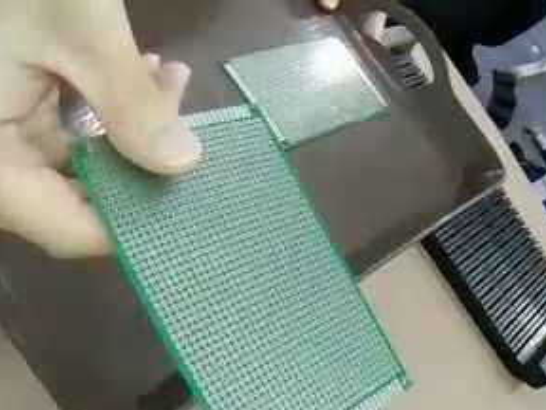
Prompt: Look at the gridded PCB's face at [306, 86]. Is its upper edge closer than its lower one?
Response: no

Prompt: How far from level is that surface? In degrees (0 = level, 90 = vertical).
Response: 6 deg

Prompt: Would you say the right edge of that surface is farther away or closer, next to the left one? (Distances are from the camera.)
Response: farther away

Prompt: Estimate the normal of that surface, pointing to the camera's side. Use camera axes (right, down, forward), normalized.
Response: x=0.43, y=-0.57, z=-0.70

